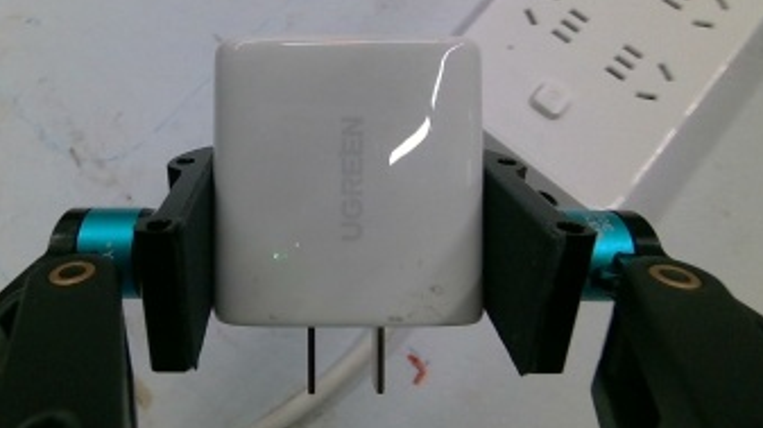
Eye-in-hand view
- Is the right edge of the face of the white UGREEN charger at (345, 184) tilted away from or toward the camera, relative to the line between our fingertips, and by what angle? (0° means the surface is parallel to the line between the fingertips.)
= 1 deg toward
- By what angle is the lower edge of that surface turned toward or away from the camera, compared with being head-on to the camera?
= 0 deg
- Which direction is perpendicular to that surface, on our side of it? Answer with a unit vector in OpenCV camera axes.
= [0.16, 0.07, -0.98]
